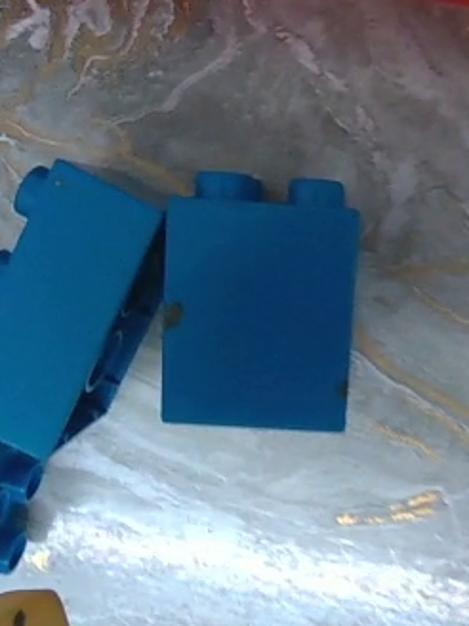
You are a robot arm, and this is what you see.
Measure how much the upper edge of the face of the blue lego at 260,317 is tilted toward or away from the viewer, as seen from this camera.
7° toward the viewer

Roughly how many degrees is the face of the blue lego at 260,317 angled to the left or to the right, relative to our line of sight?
6° to the left

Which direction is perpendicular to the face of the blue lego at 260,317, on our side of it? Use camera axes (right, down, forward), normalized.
x=-0.14, y=0.11, z=-0.98

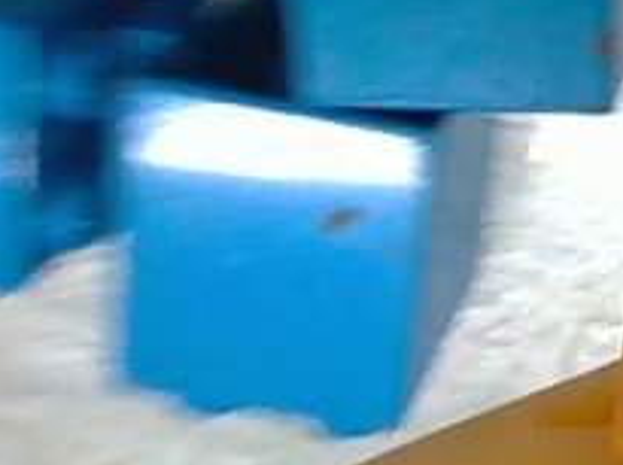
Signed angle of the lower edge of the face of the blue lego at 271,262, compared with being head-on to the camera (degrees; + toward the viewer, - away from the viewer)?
-33

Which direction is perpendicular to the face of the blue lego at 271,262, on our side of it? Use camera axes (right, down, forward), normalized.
x=-0.35, y=0.49, z=-0.80

